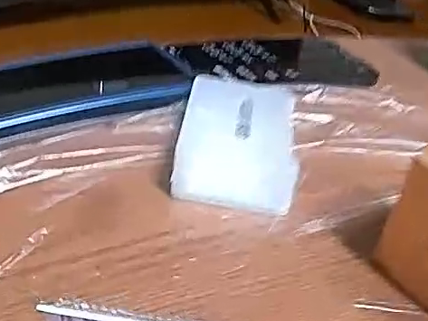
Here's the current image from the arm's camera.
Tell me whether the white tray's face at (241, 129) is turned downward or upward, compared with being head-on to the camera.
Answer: up
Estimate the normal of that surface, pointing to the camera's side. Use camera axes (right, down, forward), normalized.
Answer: x=0.17, y=-0.80, z=-0.58
